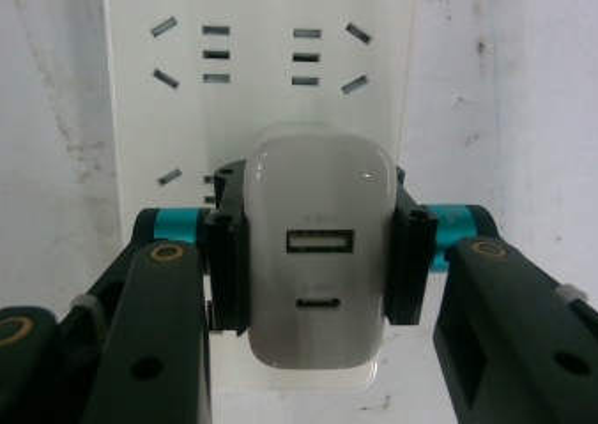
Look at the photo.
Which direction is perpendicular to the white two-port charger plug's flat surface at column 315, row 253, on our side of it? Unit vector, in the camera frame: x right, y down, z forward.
x=0.07, y=0.24, z=-0.97
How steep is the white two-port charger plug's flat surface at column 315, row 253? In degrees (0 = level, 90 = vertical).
1°
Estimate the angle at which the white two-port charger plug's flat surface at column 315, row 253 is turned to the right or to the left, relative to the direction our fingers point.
0°
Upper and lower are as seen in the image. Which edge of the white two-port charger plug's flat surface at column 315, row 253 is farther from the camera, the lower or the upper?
lower
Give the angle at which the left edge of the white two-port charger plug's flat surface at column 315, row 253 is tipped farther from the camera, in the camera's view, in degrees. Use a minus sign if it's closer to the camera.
-7
